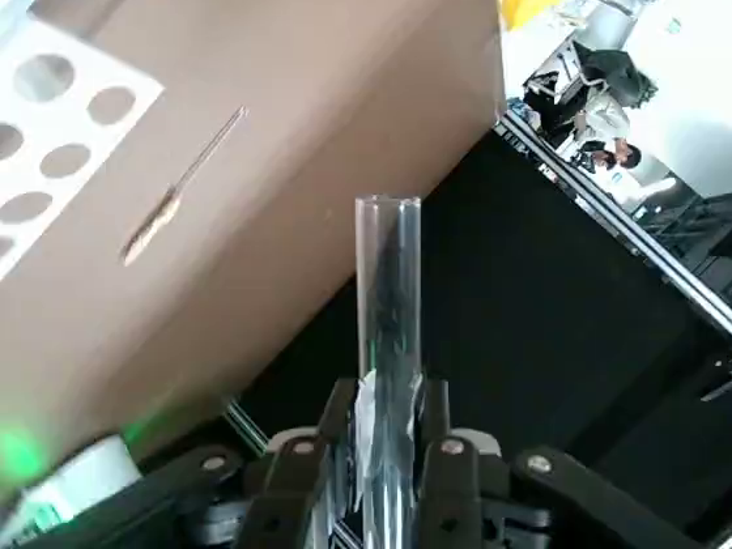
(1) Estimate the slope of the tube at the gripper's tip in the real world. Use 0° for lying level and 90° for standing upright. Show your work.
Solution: Ends: upper (391,196); lower (387,548)
Axis, lower to upper (right, down, forward): [0.00, -0.99, -0.15]
Up: [0.69, 0.70, -0.17]
Result: 42 degrees
